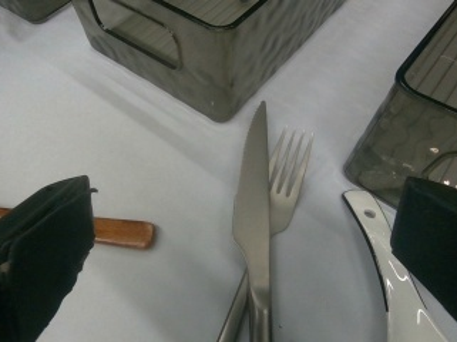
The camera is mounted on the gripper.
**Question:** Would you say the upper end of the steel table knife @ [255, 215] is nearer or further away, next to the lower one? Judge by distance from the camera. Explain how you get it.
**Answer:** Ends: upper [253, 102]; lower [257, 341]
Axis, lower to upper (right, down, forward): x=0.03, y=-0.89, z=0.45
Result: Further away

